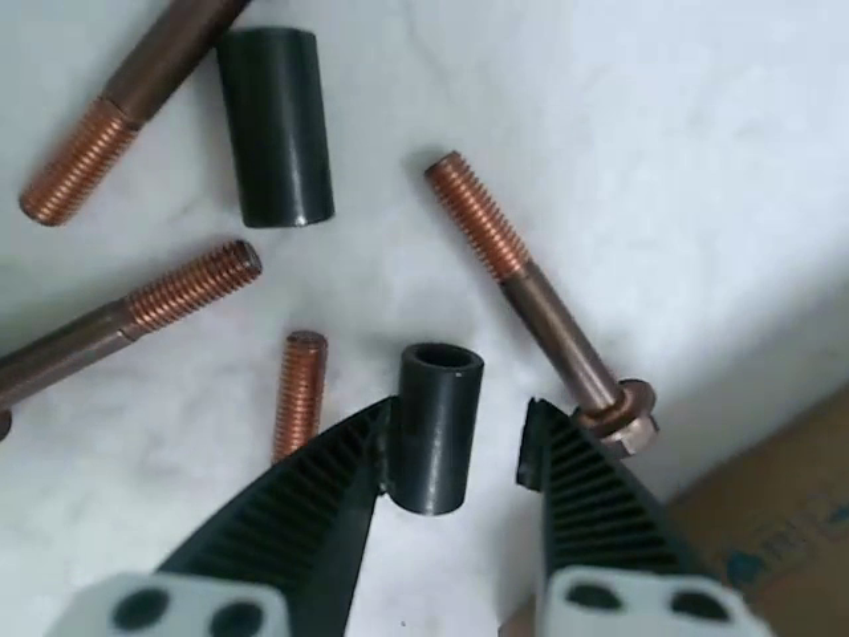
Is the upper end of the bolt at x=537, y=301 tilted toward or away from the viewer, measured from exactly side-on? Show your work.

Ends: upper x=438, y=161; lower x=641, y=448
Axis, lower to upper (right, down, forward): (-0.59, -0.78, -0.19)
Result: Toward.

